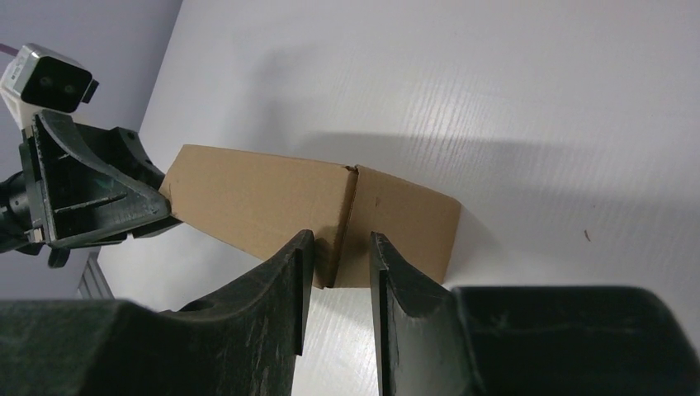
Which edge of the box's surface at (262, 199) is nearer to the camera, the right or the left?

The right edge.

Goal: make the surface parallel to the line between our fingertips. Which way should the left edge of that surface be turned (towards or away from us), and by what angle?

Turn it 39° towards us.

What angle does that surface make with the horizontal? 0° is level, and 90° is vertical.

1°.

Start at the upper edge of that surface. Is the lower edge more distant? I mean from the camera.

No.

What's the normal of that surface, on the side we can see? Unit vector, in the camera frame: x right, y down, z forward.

(-0.64, -0.22, -0.74)

